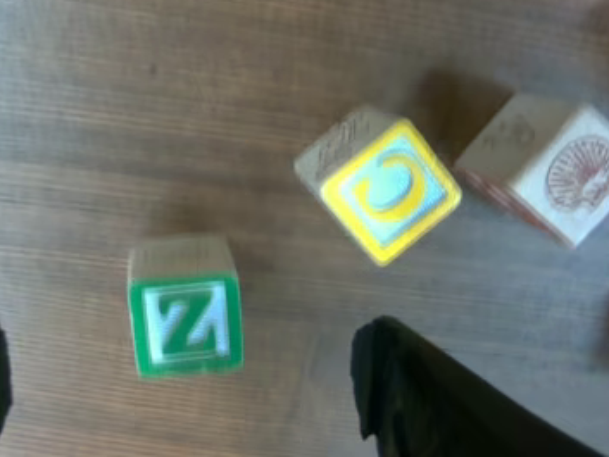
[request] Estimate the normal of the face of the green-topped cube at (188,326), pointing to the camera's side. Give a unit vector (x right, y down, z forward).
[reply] (0.23, 0.35, -0.91)
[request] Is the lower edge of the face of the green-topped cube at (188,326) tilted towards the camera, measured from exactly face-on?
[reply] No
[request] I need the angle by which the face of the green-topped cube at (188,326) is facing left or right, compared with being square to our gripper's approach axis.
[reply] Right by 3 deg
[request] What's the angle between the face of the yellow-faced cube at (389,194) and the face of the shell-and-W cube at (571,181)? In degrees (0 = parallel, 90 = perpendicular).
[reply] 3 deg
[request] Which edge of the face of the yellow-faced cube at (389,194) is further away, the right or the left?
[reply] Right
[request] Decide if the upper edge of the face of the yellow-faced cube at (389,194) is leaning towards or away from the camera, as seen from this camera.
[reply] Towards
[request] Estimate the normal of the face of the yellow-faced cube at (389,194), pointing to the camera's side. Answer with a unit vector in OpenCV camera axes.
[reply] (0.23, 0.32, -0.92)
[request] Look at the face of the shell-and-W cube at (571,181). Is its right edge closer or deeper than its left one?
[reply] Deeper
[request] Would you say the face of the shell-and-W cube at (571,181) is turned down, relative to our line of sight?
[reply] Yes
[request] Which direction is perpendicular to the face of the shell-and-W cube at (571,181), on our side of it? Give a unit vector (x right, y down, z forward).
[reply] (0.24, 0.36, -0.90)
